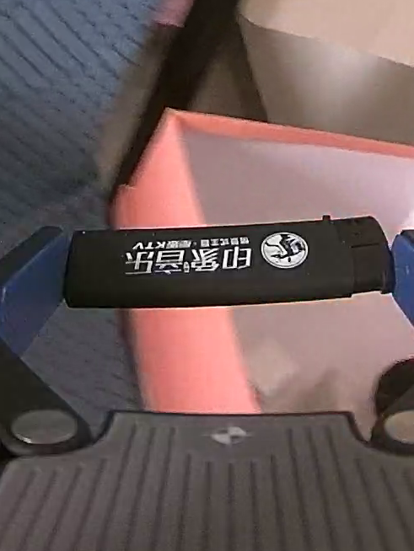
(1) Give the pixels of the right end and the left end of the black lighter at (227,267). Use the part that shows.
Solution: (391,253) and (63,274)
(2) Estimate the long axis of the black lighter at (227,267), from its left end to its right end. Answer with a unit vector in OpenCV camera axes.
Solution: [1.00, -0.06, -0.01]
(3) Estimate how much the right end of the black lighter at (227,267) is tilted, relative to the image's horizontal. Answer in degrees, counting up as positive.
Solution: 4
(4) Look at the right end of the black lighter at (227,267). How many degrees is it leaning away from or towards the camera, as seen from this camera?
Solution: 2° away from the camera
